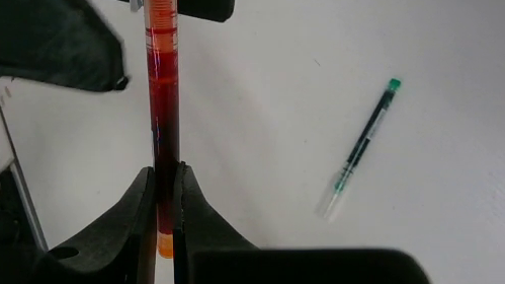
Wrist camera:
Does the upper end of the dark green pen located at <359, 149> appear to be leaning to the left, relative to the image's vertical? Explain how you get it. Ends: upper <397, 79>; lower <322, 215>
Result: No
